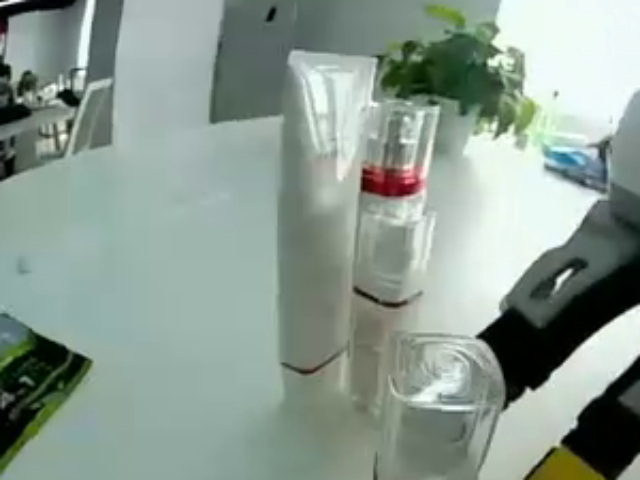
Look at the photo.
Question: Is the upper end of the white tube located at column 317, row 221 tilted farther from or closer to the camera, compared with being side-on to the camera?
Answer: closer

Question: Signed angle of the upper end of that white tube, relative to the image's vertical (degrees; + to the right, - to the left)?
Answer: 3

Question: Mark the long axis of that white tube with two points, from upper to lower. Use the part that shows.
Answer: column 335, row 53 and column 317, row 392

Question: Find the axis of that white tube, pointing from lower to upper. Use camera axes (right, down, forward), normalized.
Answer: (0.02, -0.95, -0.31)

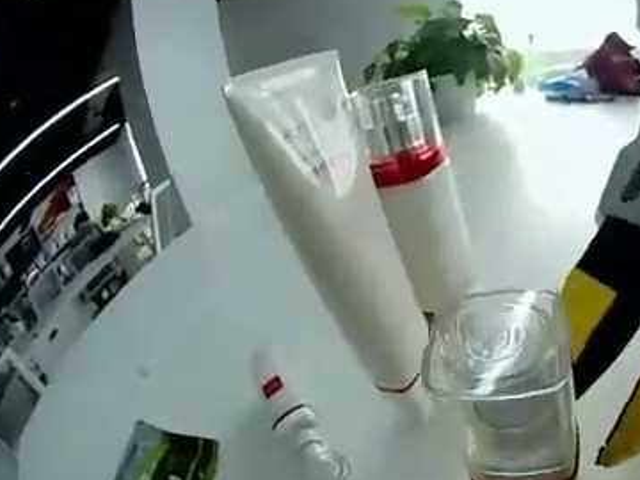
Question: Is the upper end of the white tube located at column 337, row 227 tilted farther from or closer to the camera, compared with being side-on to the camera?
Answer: closer

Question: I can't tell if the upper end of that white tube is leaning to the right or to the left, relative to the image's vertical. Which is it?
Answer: left

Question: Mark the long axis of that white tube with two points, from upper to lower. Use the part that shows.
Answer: column 280, row 55 and column 418, row 393

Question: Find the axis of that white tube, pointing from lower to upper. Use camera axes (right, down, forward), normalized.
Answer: (-0.42, -0.86, -0.28)

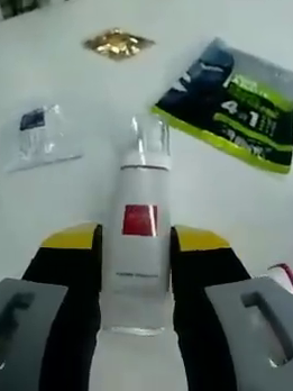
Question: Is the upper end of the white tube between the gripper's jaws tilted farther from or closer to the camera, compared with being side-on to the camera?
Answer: farther

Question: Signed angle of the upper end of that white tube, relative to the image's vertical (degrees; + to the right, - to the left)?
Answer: 6

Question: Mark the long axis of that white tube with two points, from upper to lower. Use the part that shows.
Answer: column 149, row 119 and column 128, row 333

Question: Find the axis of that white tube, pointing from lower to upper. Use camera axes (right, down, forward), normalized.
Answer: (0.07, -0.88, 0.46)

